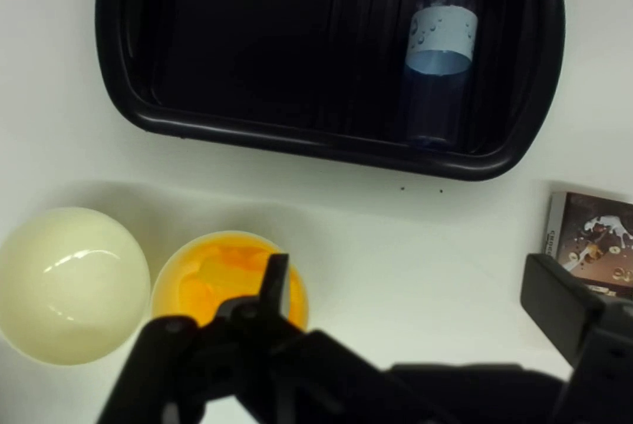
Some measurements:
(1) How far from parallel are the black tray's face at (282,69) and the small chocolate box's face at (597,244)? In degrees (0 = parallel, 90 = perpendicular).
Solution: 1 degree.
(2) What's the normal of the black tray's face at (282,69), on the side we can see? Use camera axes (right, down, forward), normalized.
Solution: [-0.01, -0.01, -1.00]
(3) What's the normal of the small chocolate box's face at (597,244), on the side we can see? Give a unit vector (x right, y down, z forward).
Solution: [0.00, 0.00, -1.00]
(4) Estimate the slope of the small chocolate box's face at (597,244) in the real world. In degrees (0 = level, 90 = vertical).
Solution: 1 degree.
